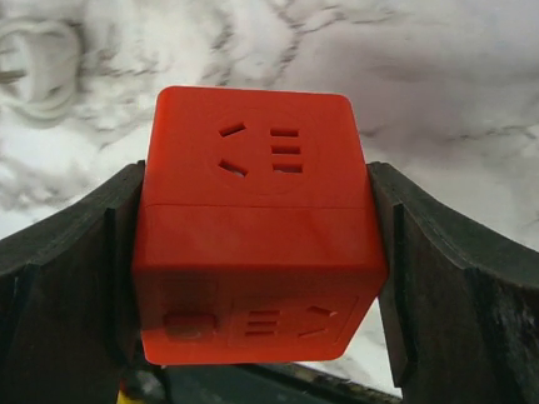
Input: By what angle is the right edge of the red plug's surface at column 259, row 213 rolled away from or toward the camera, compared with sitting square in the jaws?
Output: 8 degrees away from the camera
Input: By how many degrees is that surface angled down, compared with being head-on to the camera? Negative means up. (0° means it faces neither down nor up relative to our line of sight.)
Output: -35
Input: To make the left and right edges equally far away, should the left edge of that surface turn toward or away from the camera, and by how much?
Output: turn it 6 degrees away from the camera
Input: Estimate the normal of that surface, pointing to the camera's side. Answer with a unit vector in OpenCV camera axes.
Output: [0.10, -0.59, -0.80]
